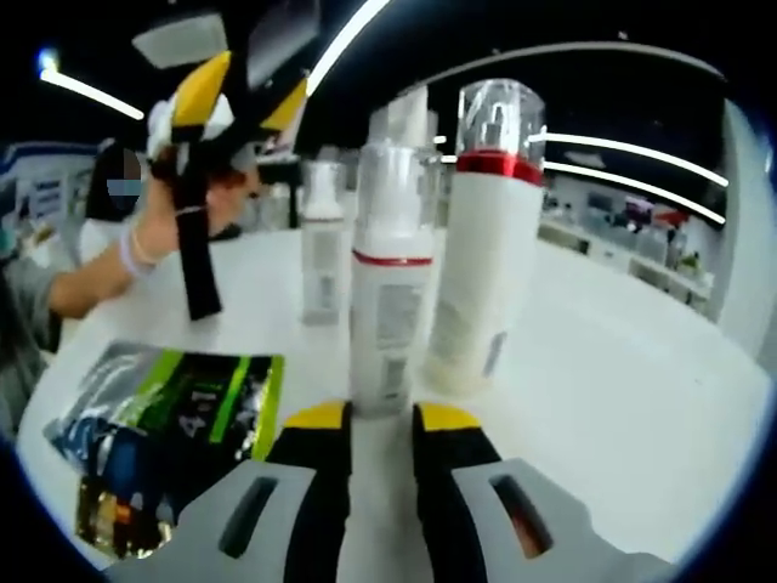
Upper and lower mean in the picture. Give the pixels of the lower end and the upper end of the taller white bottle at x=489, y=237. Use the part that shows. x=455, y=396 and x=496, y=78
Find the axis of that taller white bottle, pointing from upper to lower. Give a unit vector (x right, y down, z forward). x=-0.07, y=0.94, z=0.33
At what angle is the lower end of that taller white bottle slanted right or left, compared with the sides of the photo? 7° left
